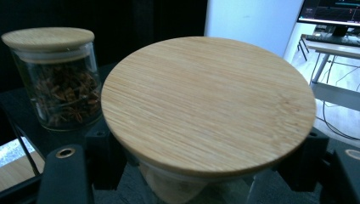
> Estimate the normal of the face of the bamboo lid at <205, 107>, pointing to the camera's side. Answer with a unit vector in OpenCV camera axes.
x=-0.01, y=-0.70, z=-0.71
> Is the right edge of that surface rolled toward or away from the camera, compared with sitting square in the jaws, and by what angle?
toward by 1°
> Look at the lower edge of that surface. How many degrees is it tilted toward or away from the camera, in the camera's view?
toward by 43°
